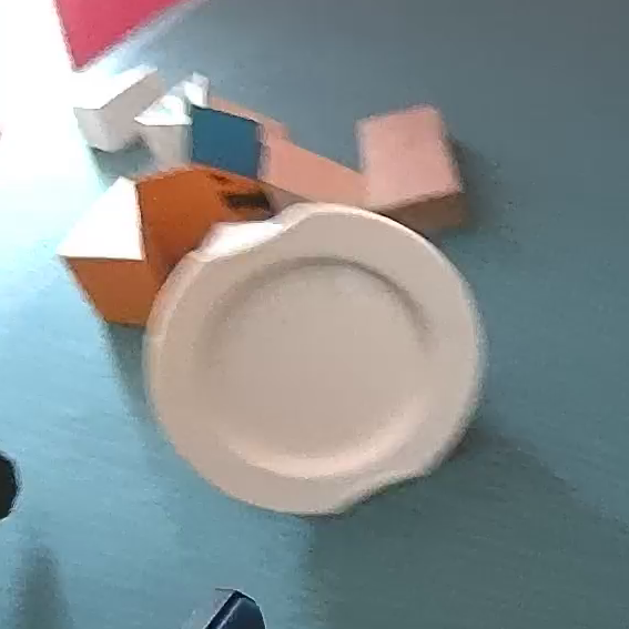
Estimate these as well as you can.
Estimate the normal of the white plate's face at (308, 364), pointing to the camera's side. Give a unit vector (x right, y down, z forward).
[-0.04, 0.23, -0.97]
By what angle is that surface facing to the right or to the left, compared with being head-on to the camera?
left by 3 deg
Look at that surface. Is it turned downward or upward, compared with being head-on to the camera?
down
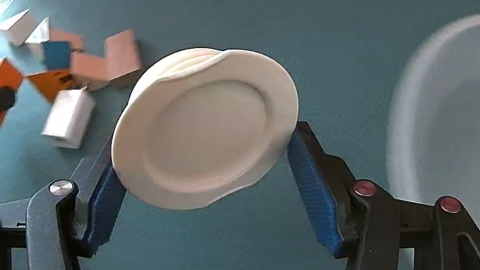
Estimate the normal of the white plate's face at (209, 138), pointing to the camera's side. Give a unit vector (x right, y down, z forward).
[0.40, 0.49, -0.77]
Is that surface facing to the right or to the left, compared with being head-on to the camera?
right
